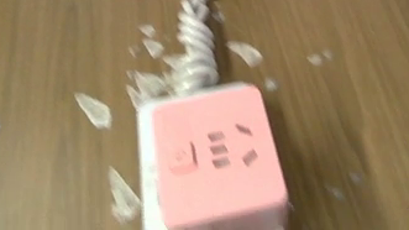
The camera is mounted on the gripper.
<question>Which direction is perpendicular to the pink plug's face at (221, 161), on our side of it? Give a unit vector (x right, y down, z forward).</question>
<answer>(-0.11, -0.37, -0.92)</answer>
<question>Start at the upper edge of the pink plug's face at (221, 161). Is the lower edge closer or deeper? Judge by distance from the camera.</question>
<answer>closer</answer>
